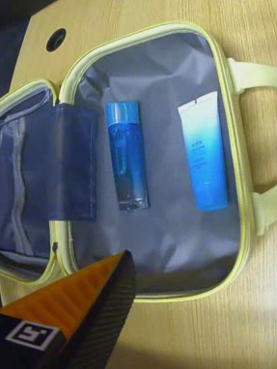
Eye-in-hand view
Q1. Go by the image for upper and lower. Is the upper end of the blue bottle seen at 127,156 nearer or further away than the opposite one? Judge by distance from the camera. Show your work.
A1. Ends: upper 121,101; lower 134,210
Axis, lower to upper (right, down, forward): x=-0.12, y=-0.98, z=0.13
Result: Further away.

